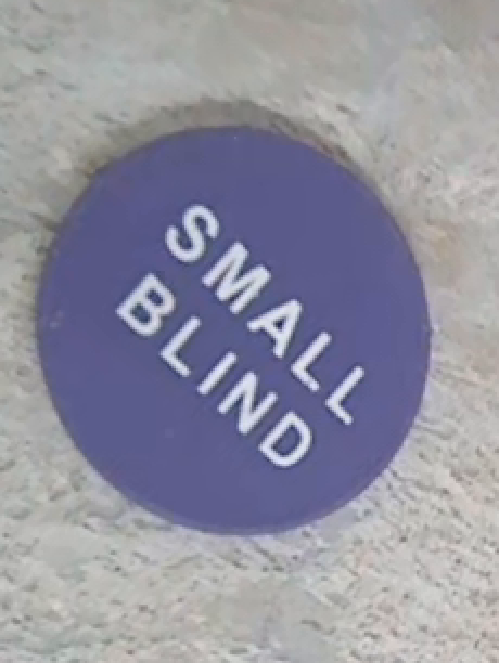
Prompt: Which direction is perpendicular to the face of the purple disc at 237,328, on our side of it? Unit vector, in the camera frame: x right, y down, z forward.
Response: x=0.13, y=0.03, z=-0.99

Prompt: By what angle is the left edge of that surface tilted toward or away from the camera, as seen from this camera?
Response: Toward the camera by 7°

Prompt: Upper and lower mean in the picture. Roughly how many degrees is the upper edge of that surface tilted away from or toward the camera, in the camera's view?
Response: Toward the camera by 1°

